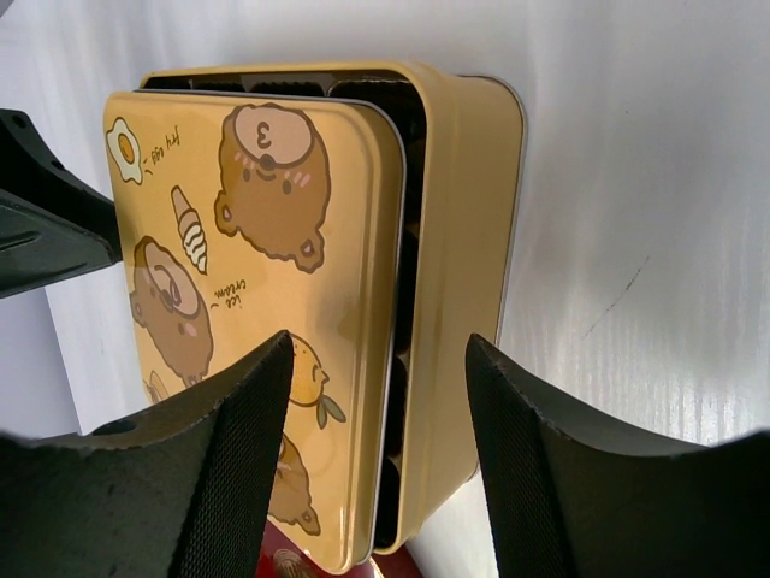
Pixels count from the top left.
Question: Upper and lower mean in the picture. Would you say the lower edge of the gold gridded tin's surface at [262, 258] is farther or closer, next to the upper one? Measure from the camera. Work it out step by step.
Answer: Normal (right, down, forward): (-0.64, 0.22, -0.74)
Result: farther

